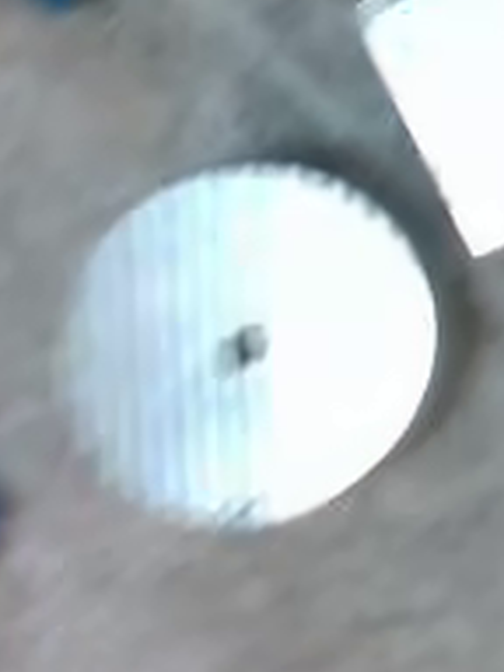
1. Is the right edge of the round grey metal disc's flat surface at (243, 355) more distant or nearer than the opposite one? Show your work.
Normal (right, down, forward): x=-0.29, y=0.07, z=-0.95
Result: nearer
